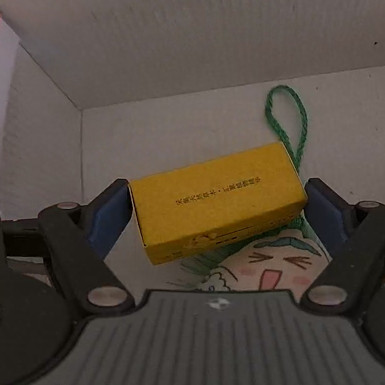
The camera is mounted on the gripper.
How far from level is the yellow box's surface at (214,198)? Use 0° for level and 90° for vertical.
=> 12 degrees
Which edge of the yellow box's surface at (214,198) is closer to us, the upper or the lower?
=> lower
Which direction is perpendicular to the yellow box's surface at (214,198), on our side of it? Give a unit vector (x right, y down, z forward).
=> (-0.03, -0.36, -0.93)
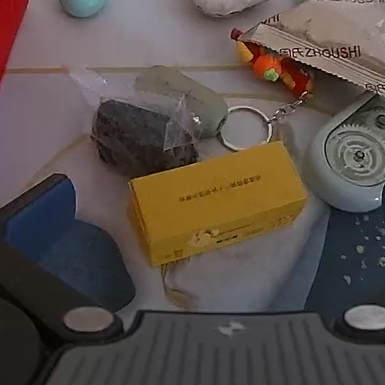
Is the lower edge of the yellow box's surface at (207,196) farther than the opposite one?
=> nope
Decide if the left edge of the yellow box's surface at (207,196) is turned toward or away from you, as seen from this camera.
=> toward
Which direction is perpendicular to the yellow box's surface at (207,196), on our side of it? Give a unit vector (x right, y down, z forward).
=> (0.11, -0.35, -0.93)
